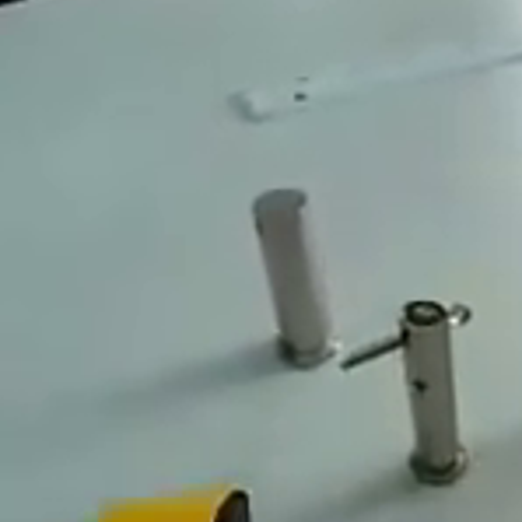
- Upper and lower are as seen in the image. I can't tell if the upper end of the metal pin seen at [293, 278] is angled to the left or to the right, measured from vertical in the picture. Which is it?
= to the left
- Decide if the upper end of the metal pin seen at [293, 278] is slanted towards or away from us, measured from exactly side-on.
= towards us
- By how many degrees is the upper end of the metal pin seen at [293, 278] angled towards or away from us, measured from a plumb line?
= away from us by 1 degree
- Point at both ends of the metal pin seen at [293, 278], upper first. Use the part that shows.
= [275, 190] and [314, 365]
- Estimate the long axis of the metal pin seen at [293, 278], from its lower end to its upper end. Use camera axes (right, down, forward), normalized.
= [-0.20, -0.83, -0.53]
